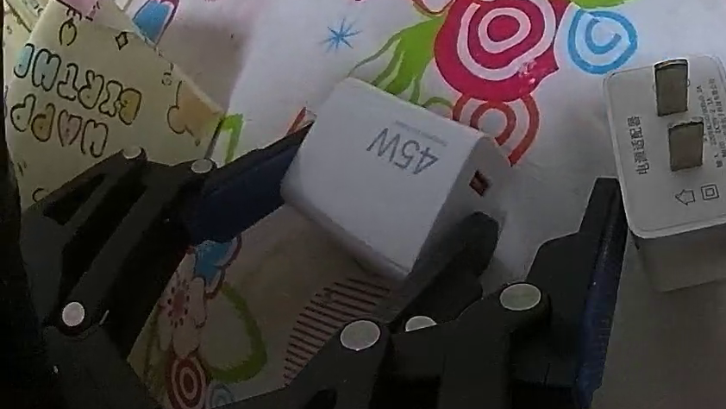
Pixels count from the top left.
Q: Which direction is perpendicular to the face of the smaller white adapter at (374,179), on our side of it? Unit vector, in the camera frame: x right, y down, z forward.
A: (-0.53, -0.32, -0.79)
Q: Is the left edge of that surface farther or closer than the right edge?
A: Farther.
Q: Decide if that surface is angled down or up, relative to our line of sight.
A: Up.
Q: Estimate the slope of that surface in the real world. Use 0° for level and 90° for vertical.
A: 1 degree.
